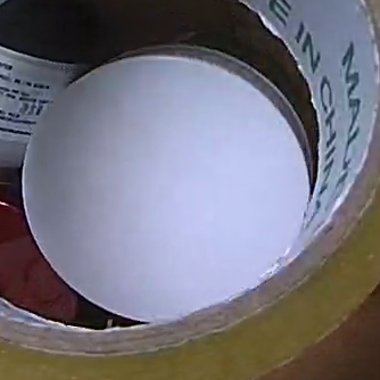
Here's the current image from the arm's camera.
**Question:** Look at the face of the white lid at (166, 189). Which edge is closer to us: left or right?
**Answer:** Right.

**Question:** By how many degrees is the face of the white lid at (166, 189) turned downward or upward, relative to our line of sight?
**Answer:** 18° down.

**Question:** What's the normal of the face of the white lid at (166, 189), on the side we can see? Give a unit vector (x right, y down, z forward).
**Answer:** x=-0.14, y=0.31, z=-0.94

